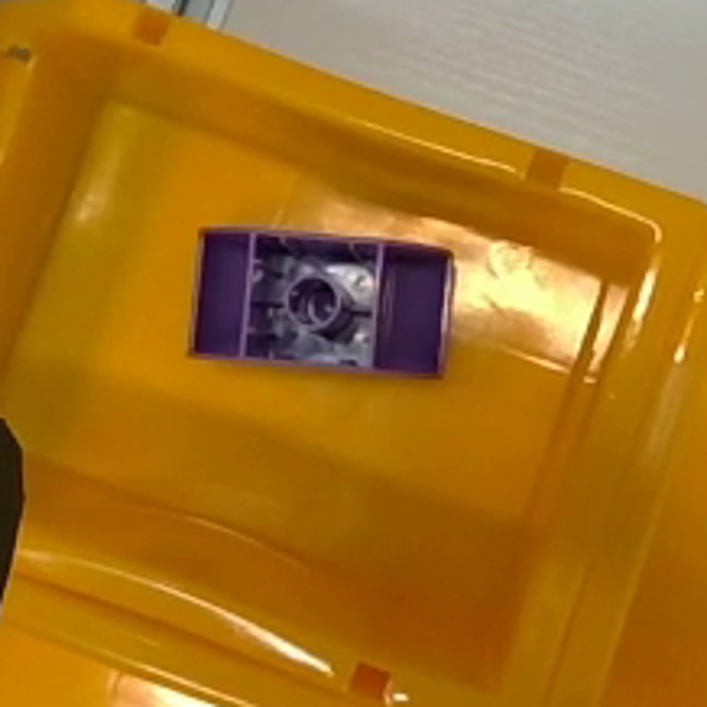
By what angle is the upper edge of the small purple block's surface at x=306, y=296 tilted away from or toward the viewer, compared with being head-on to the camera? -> Away by 2 degrees.
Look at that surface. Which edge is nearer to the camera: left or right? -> Right.
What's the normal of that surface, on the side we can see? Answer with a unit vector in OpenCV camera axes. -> x=-0.10, y=0.00, z=-0.99
